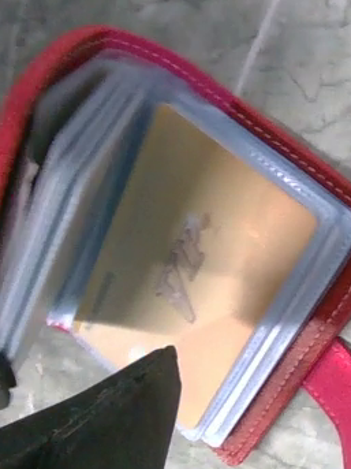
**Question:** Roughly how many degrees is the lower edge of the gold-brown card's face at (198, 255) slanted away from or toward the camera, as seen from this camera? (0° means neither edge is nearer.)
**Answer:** Away by 17°.

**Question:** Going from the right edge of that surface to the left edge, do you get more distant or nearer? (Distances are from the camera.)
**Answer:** More distant.

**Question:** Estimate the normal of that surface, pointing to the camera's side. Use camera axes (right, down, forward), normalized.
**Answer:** x=-0.46, y=0.23, z=-0.86

